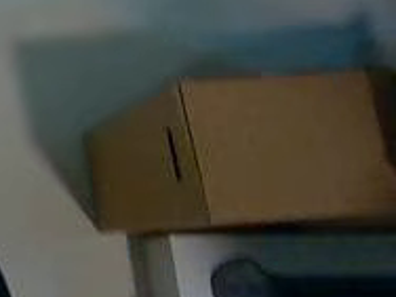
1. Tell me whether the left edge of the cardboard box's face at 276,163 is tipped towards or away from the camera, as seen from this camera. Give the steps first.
Normal (right, down, forward): [0.28, -0.17, -0.95]
Result: Towards
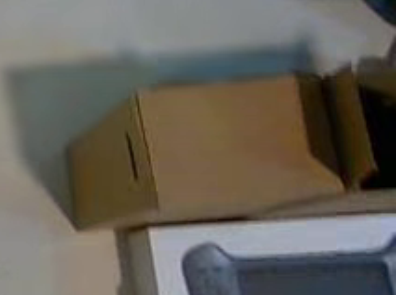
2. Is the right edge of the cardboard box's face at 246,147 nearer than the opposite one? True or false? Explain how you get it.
Normal (right, down, forward): [0.27, -0.20, -0.94]
Result: False
